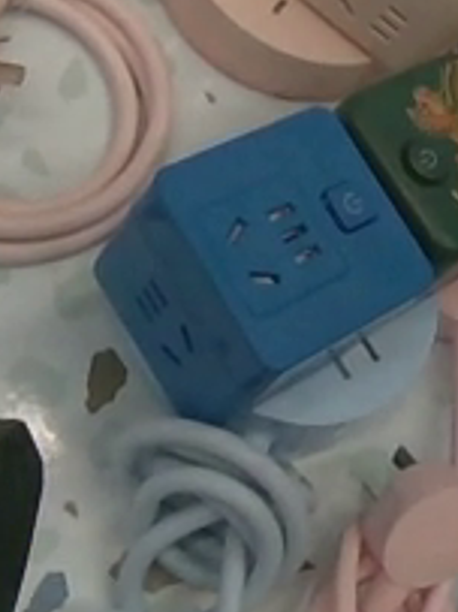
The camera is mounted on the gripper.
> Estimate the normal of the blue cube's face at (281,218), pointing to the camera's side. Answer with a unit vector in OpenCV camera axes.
[0.34, -0.34, -0.87]
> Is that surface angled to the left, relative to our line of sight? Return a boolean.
False
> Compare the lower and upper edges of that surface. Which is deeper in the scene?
Upper.
